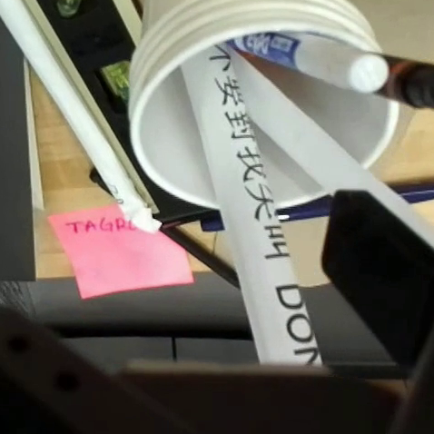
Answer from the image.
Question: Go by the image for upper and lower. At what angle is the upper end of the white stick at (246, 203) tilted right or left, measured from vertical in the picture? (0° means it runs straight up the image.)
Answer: 15° left

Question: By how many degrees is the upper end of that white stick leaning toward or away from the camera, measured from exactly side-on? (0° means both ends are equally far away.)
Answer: 13° away

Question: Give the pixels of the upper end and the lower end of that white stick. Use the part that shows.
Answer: (205, 51) and (290, 367)

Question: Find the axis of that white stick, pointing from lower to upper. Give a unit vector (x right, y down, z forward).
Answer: (-0.22, -0.95, 0.21)

